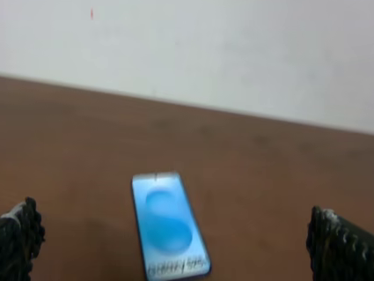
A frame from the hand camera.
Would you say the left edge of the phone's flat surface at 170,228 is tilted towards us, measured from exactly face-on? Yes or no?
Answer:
yes
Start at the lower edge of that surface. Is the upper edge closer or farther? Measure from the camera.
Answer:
farther
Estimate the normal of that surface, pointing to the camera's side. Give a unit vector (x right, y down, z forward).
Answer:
[0.15, -0.80, -0.58]
